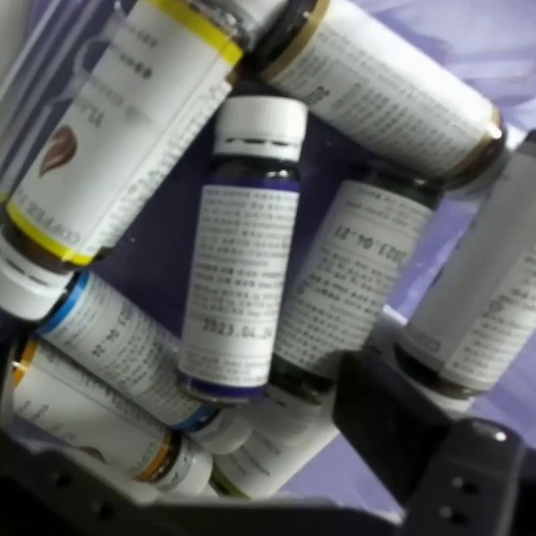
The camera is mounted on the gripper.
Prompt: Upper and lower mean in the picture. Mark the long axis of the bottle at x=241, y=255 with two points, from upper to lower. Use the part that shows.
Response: x=268, y=96 and x=216, y=404

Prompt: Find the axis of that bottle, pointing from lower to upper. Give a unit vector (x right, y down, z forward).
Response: [0.16, -0.98, -0.08]

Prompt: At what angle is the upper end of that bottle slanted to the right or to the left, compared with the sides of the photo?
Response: 10 degrees to the right.

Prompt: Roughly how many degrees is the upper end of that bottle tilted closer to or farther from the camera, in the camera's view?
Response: 4 degrees closer to the camera.

